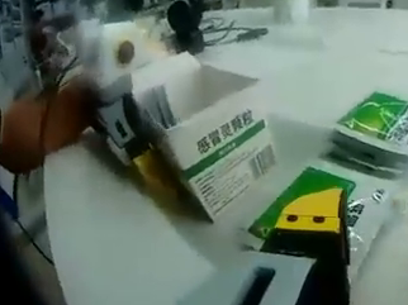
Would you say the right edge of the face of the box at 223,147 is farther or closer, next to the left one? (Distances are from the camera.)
farther
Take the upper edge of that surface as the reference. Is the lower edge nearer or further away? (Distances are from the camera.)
further away
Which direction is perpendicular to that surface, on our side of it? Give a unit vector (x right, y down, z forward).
(0.49, 0.32, -0.81)
